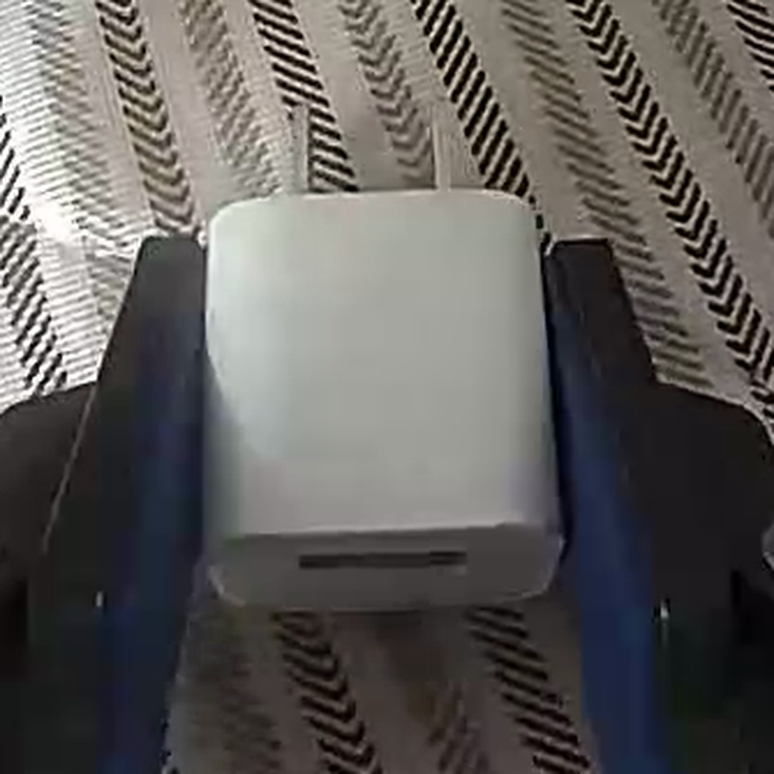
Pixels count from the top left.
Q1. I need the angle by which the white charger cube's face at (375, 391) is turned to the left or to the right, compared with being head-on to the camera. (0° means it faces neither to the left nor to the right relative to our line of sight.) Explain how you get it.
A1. Normal (right, down, forward): (-0.03, -0.25, -0.97)
Result: 2° left.

